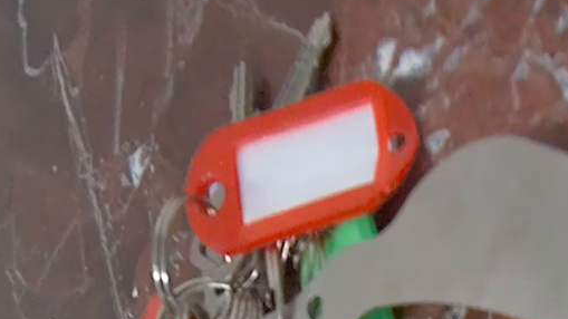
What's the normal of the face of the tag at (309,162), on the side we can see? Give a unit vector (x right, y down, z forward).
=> x=-0.61, y=-0.46, z=-0.65
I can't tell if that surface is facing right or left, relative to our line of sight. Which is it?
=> left
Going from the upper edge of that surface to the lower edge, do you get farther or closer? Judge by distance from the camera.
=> closer
